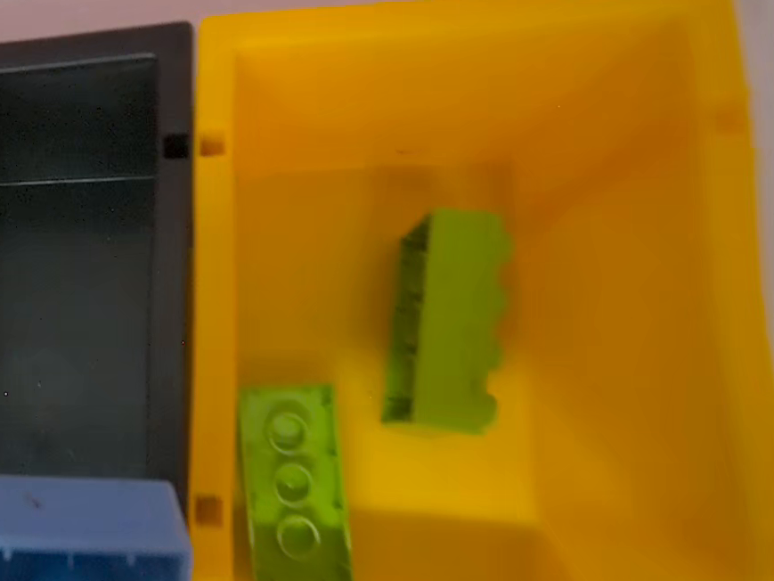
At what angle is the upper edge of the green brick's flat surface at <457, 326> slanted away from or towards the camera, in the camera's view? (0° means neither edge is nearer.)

10 deg away from the camera

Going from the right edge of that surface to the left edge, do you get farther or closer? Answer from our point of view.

Closer

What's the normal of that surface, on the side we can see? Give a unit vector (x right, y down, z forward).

(0.26, -0.22, -0.94)

